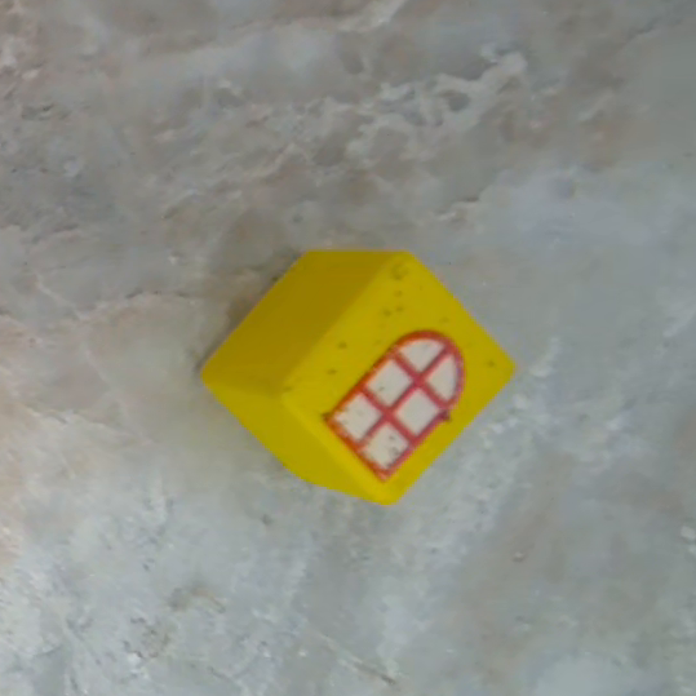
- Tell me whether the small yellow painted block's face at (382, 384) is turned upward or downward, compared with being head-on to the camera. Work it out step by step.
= Normal (right, down, forward): x=0.67, y=0.12, z=-0.74
Result: down
